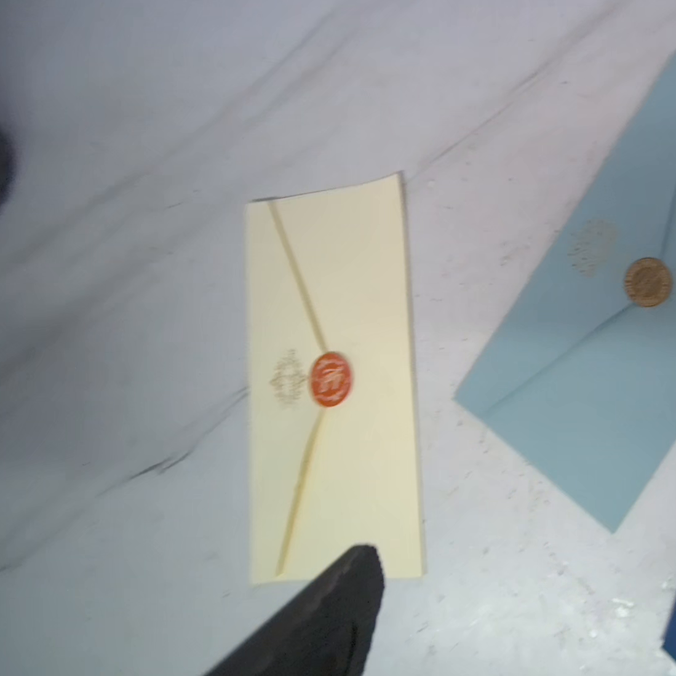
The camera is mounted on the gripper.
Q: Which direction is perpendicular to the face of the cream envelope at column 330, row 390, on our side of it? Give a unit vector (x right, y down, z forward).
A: [-0.63, -0.08, -0.77]
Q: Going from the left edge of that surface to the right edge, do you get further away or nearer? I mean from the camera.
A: Nearer.
